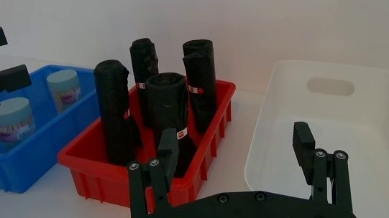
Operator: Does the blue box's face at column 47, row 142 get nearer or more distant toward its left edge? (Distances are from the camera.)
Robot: nearer
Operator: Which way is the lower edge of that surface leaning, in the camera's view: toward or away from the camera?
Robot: away
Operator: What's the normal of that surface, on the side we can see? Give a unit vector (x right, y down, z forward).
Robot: [0.93, 0.21, -0.29]
